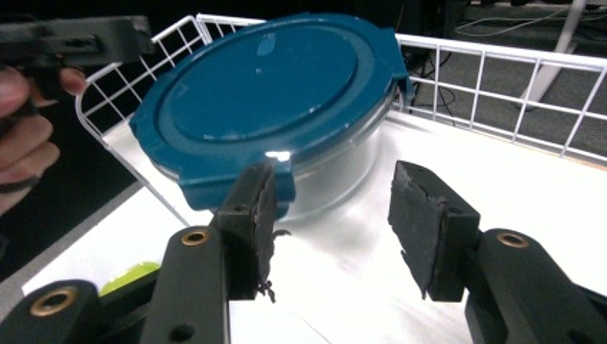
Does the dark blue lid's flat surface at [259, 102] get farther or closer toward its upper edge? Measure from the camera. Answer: Farther
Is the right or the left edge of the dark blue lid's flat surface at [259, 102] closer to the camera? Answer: Right
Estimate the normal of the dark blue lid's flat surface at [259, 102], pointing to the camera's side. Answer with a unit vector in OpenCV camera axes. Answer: x=-0.23, y=-0.65, z=-0.72
